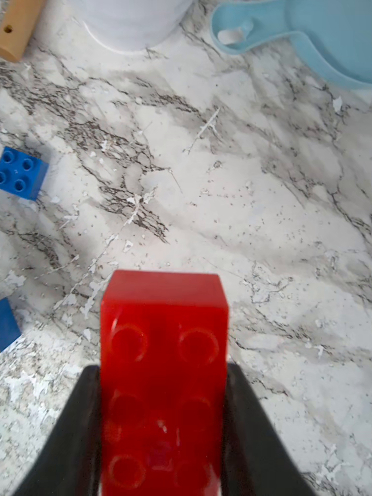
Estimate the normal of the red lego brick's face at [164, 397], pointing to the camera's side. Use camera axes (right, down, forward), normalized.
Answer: [0.08, 0.20, -0.98]
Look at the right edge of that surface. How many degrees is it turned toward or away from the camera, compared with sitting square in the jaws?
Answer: 1 degree toward.
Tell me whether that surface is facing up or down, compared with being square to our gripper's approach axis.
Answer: Up.
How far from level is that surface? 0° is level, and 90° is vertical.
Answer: 9 degrees.
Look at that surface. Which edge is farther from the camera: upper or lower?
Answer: Lower.
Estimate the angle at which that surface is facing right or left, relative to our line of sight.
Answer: 1 degree right.
